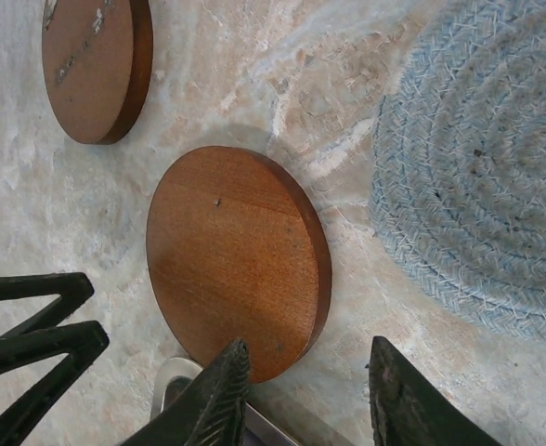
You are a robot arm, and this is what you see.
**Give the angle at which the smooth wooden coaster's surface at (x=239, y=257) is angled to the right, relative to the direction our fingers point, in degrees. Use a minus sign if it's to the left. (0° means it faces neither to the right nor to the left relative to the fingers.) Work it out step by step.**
Normal (right, down, forward): [-0.63, 0.12, -0.77]
Fingers: [0.08, -0.44, 0.90]
Result: -35

